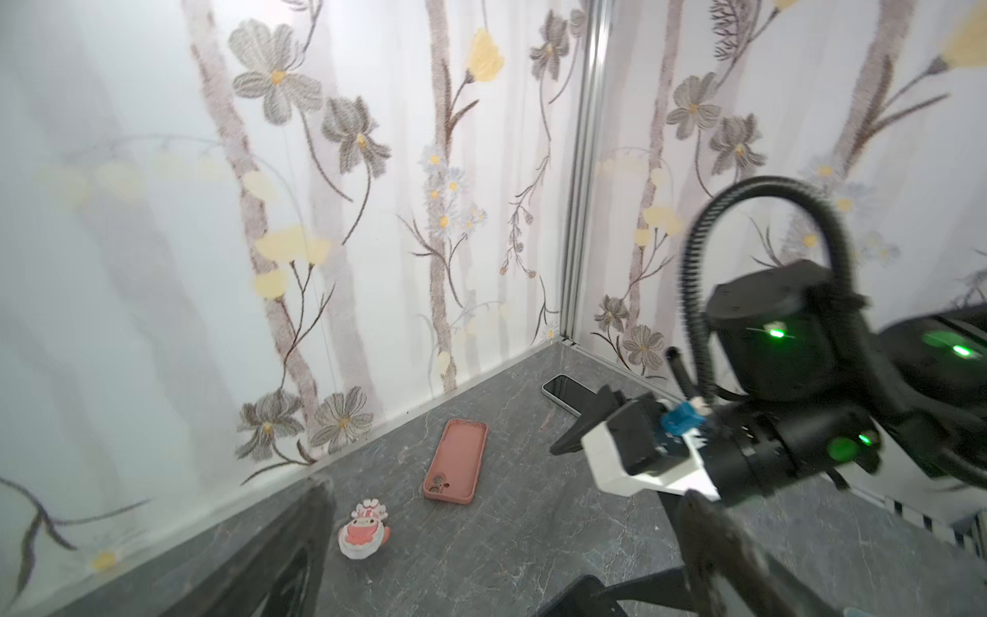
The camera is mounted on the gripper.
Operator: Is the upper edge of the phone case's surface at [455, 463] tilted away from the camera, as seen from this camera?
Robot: Yes
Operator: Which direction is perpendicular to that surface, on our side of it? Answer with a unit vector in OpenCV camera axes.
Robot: x=0.01, y=-0.91, z=-0.41
